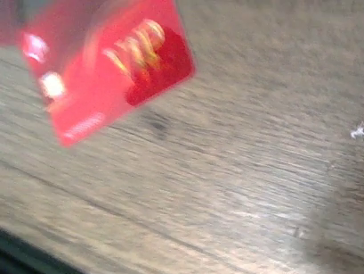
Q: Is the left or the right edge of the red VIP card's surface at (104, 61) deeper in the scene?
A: The left edge
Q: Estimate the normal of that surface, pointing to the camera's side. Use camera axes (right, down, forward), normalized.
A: x=-0.63, y=0.08, z=-0.77
